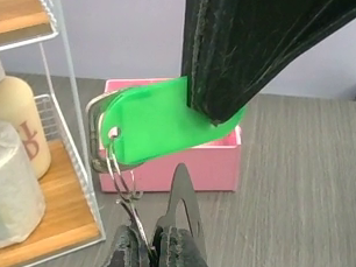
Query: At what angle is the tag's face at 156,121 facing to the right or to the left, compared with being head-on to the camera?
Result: 33 degrees right
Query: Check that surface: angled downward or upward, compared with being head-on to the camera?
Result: Down
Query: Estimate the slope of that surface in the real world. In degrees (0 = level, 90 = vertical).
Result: 81 degrees
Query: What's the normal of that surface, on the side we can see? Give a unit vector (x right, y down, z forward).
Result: (0.54, 0.38, -0.75)
